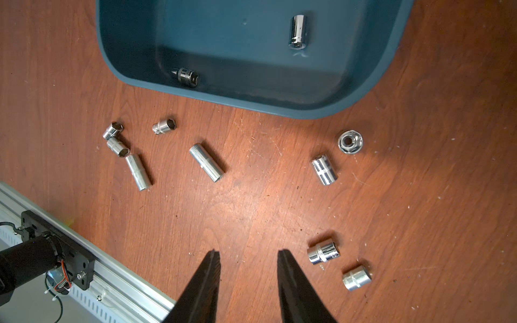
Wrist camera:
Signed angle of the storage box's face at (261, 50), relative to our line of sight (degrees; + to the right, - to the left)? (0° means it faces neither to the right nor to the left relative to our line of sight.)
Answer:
-15
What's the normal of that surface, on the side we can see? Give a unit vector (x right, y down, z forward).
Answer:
x=-0.26, y=0.15, z=-0.95
